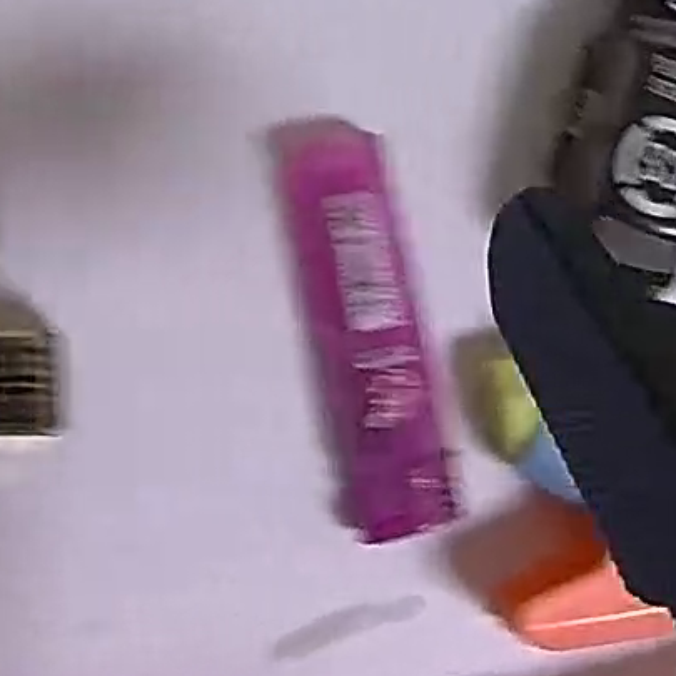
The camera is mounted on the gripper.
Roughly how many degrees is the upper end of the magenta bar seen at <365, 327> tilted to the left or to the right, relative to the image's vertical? left by 11°
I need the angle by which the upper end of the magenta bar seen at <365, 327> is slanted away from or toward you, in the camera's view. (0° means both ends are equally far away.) 0°
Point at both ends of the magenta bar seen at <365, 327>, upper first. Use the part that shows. <321, 113> and <403, 540>
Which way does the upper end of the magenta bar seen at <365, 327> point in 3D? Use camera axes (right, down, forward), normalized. [-0.20, -0.98, -0.01]
